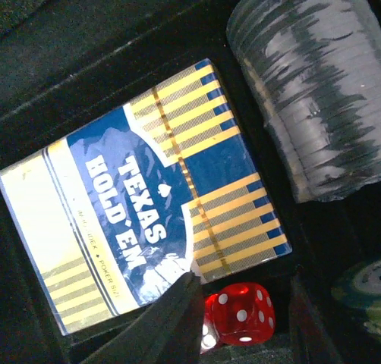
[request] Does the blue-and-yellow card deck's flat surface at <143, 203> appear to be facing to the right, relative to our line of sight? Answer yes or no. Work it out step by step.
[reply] Normal (right, down, forward): x=-0.36, y=0.08, z=-0.93
Result: no
